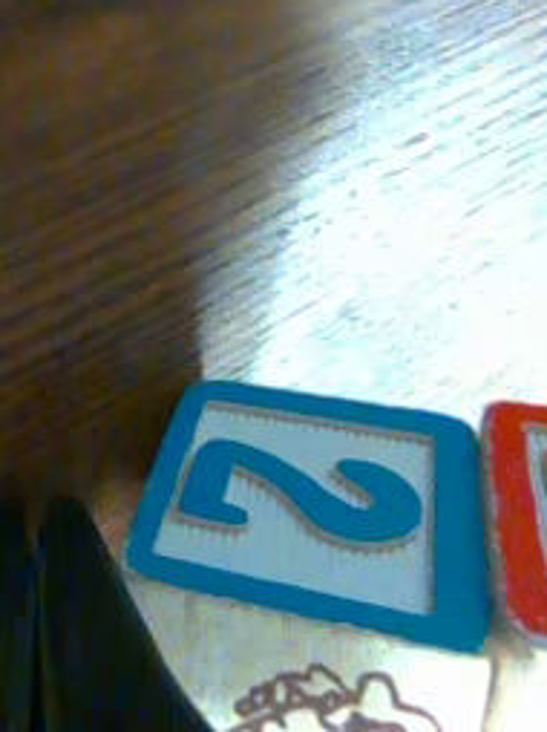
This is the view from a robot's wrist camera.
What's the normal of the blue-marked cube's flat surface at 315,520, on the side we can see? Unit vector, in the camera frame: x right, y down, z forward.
[0.02, -0.78, -0.62]
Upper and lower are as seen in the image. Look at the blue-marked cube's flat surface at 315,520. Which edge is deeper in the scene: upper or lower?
the upper edge
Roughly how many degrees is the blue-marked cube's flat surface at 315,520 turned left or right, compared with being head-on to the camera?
5 deg right
